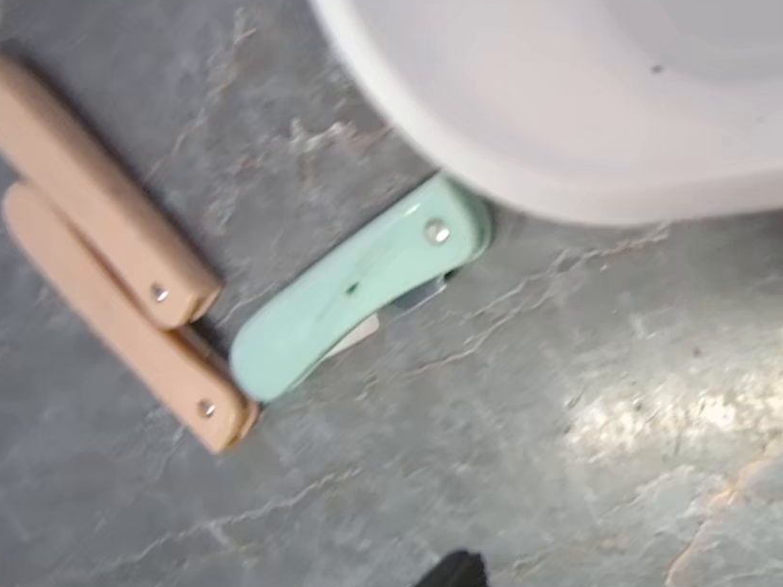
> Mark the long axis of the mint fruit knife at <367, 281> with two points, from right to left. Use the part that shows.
<478, 197> and <234, 381>
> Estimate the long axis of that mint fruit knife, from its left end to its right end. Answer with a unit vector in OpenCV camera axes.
[0.59, -0.46, -0.66]
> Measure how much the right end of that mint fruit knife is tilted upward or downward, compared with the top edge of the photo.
37 degrees upward
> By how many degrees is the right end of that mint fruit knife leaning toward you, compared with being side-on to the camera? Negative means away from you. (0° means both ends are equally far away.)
44
